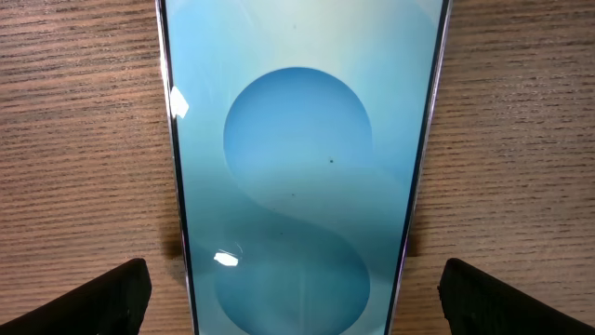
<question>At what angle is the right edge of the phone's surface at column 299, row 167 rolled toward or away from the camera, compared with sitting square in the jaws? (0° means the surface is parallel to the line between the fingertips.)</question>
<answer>0 deg.</answer>
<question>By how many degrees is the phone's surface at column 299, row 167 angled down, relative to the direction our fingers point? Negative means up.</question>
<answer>-7</answer>
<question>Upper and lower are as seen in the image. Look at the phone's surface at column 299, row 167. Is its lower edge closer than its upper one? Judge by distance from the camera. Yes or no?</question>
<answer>No.</answer>
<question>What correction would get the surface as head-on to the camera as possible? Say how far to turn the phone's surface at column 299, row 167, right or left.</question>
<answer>0 deg.</answer>
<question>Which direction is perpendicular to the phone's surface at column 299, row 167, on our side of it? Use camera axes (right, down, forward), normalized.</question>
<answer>[-0.01, 0.33, -0.94]</answer>
